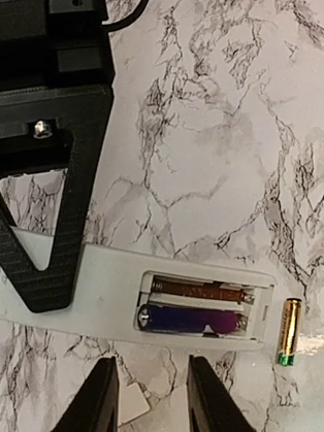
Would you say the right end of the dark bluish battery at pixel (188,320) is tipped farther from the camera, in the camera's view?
yes
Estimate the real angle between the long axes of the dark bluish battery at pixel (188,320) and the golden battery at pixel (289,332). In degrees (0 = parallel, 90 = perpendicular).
84°
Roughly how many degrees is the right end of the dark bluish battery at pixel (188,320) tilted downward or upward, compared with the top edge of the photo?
4° downward
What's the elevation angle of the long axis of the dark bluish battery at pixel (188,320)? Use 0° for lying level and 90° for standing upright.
48°
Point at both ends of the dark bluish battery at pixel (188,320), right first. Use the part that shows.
(239,323) and (137,316)
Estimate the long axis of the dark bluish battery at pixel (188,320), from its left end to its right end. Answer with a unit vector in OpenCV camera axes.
x=0.93, y=0.18, z=0.33
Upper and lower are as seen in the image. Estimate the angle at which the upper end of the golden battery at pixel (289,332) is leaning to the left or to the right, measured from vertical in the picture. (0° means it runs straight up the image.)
6° to the right
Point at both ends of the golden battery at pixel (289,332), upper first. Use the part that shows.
(292,298) and (285,365)
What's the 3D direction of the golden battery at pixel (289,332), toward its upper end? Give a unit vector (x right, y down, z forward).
x=0.16, y=-0.92, z=0.35
